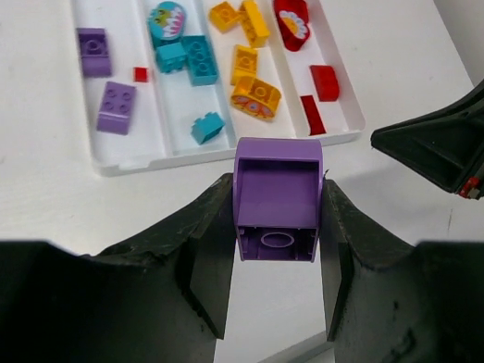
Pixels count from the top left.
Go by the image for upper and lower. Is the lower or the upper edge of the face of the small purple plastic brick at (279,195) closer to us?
Lower.
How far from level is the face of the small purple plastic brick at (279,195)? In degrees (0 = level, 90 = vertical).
25°.
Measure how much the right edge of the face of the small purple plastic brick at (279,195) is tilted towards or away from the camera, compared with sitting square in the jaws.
Away by 2°.
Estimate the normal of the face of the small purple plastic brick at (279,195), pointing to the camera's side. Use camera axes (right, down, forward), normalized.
(-0.11, -0.20, -0.97)
